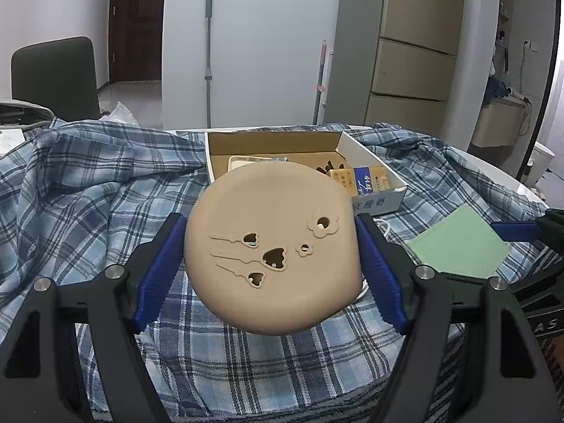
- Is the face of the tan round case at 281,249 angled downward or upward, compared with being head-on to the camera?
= Up.
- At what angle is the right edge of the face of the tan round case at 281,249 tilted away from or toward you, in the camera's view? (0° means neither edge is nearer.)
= Away by 3°.
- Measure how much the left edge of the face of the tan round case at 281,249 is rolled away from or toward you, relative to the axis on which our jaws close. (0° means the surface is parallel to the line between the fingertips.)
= 0°.
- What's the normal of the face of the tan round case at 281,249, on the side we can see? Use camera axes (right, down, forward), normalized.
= [0.05, -0.41, -0.91]
